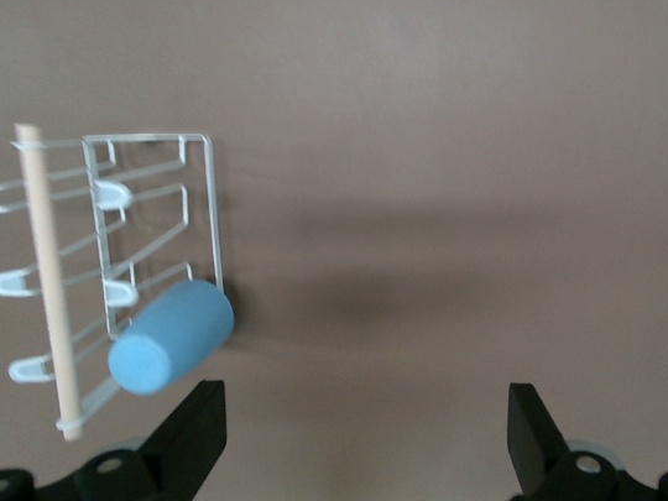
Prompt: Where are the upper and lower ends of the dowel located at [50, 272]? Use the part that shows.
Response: [27, 124] and [72, 422]

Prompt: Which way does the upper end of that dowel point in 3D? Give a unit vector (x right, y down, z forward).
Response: x=-0.04, y=-0.97, z=-0.26

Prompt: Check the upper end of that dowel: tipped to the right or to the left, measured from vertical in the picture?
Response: To the left.

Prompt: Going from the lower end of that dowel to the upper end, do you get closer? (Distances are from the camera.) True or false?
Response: True.

